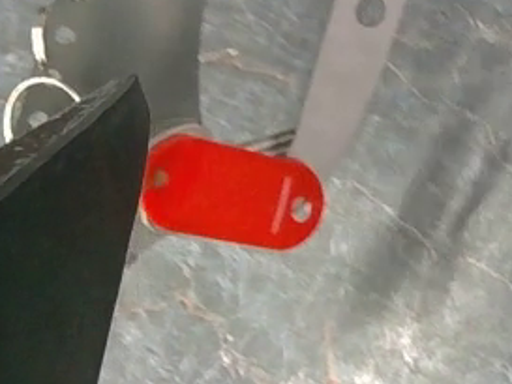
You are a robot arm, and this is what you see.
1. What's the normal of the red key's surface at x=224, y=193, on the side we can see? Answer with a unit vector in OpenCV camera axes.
[0.24, 0.35, -0.91]
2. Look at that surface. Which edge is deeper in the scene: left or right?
right
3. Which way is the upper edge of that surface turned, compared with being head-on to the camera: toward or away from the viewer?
toward
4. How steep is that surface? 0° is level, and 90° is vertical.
55°
